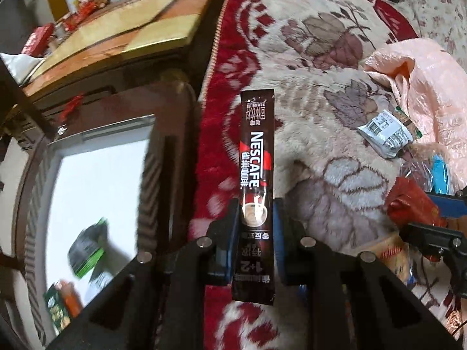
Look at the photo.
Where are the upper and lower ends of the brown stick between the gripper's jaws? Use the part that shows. (258, 88) and (252, 305)
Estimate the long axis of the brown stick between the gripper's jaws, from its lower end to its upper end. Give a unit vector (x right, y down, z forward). (0.07, -0.95, 0.30)
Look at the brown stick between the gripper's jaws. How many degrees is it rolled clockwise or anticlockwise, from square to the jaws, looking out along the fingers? 2 degrees clockwise
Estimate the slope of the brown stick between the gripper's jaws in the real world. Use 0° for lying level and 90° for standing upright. 7 degrees
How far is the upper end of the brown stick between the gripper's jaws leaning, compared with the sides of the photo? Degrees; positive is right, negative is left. 2
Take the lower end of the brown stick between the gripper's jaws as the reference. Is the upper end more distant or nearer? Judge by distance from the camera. More distant
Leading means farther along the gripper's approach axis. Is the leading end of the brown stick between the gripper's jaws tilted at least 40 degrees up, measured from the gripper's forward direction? Yes
